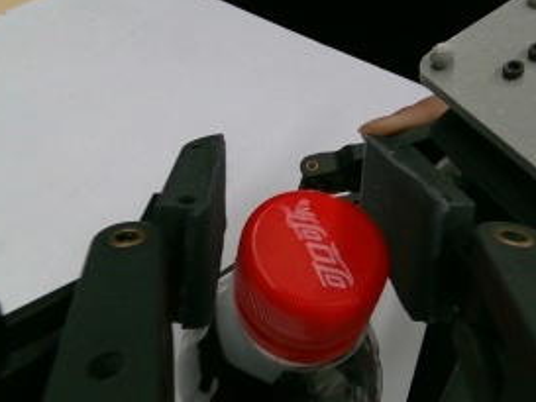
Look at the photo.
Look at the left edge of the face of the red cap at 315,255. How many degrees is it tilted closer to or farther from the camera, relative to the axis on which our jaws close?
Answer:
6° closer
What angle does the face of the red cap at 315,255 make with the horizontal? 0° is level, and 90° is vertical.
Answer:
8°
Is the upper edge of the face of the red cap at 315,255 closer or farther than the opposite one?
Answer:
farther
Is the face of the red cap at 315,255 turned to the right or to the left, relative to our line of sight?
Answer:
right
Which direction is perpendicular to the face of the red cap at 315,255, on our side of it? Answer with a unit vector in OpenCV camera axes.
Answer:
[0.11, -0.66, -0.74]
